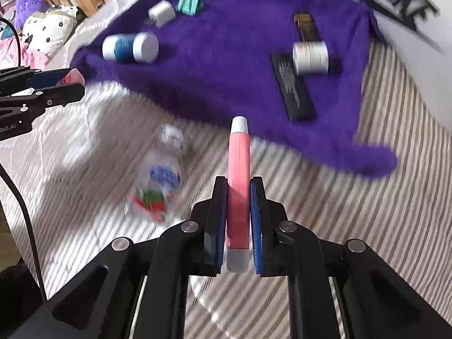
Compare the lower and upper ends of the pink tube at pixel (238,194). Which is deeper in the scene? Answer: the upper end
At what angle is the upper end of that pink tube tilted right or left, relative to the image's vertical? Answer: 0°
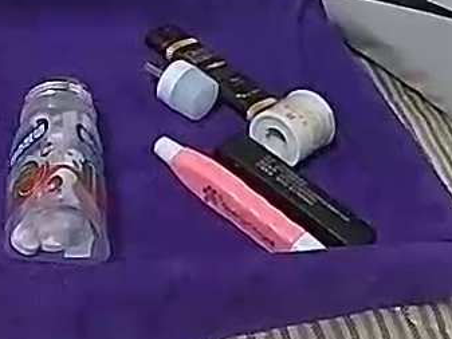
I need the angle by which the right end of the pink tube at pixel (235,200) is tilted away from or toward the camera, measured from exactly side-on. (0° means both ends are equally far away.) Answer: toward the camera by 17°
